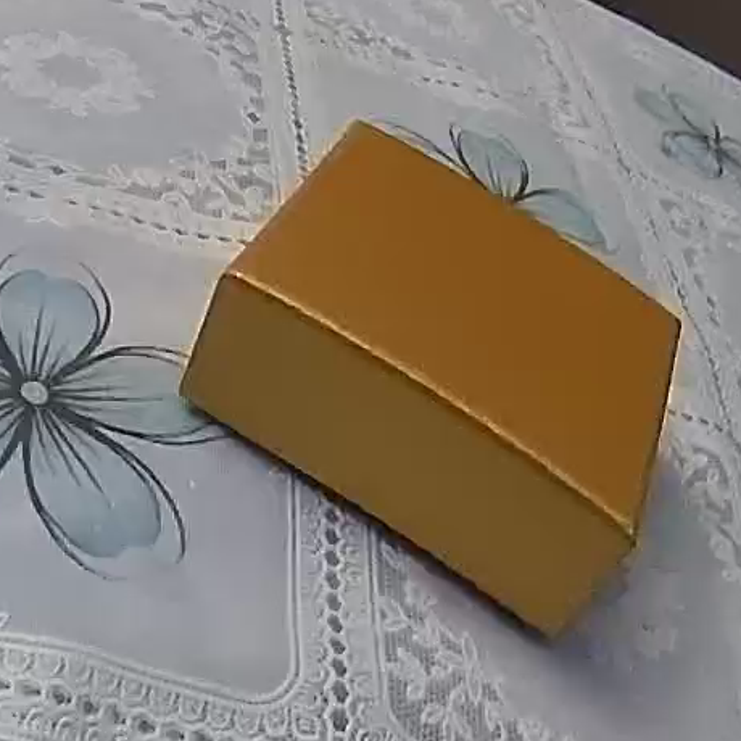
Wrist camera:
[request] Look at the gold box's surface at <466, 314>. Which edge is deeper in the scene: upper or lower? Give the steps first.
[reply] Normal (right, down, forward): [0.39, -0.69, -0.61]
Result: Upper.
